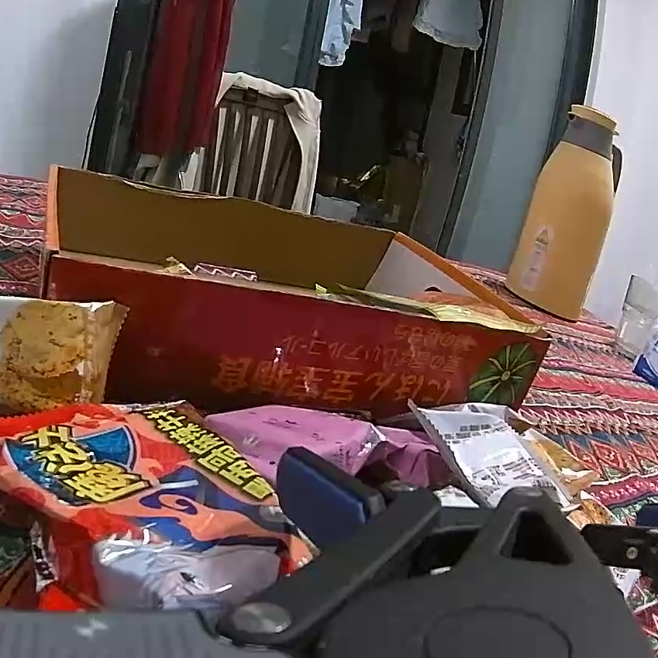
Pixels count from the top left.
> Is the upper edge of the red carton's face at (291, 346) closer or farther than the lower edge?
closer
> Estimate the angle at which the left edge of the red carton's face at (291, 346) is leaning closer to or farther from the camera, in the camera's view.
23 degrees closer
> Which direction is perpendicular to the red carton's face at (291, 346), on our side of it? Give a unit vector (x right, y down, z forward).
(0.40, 0.47, -0.79)
